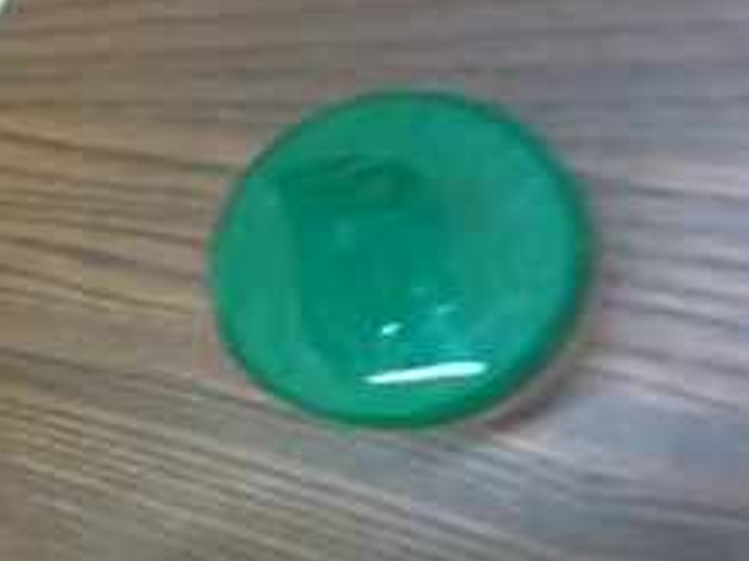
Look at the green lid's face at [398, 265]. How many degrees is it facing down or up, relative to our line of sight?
7° up

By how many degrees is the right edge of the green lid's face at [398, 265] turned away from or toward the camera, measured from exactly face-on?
9° toward

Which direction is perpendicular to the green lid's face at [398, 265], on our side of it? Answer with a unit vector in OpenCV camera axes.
(-0.18, -0.10, -0.98)

